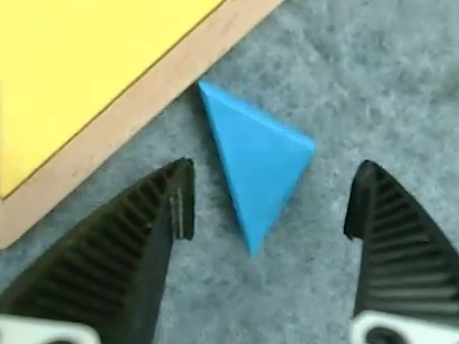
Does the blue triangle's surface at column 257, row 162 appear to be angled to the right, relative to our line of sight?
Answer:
Yes.
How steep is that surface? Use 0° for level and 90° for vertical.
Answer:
2 degrees.
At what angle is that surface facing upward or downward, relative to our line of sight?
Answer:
19 degrees down.
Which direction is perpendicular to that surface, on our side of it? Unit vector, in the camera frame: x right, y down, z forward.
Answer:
x=0.09, y=0.34, z=-0.94
